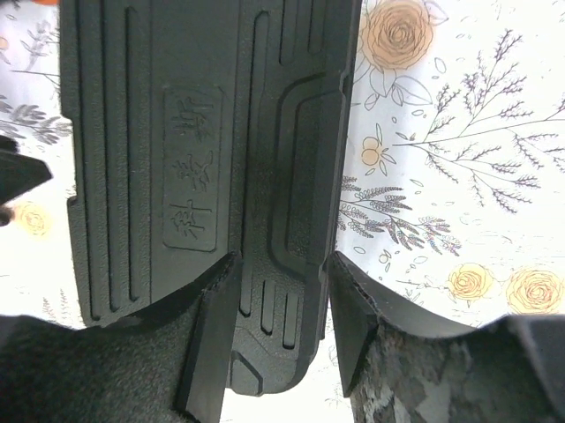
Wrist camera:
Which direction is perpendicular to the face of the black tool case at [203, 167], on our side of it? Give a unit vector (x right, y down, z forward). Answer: [-0.16, 0.19, -0.97]
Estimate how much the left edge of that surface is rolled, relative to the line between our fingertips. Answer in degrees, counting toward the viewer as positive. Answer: -8
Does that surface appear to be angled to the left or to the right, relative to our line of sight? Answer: To the left.
